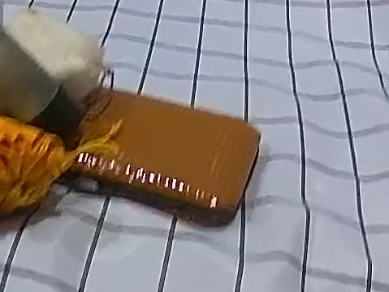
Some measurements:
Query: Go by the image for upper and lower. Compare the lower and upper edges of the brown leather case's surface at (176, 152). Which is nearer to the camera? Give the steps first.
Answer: Normal (right, down, forward): [0.13, -0.76, -0.64]
Result: lower
